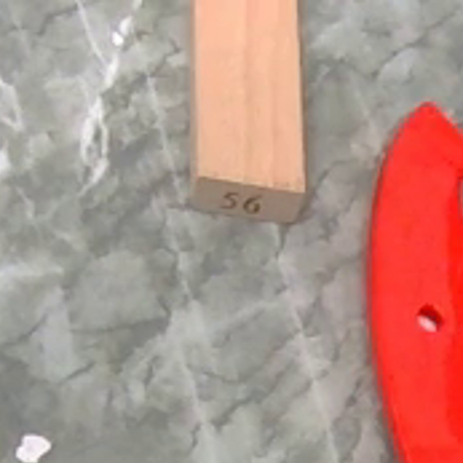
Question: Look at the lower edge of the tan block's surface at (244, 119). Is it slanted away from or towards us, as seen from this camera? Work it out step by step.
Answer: Normal (right, down, forward): [0.17, -0.49, -0.85]
Result: Towards us

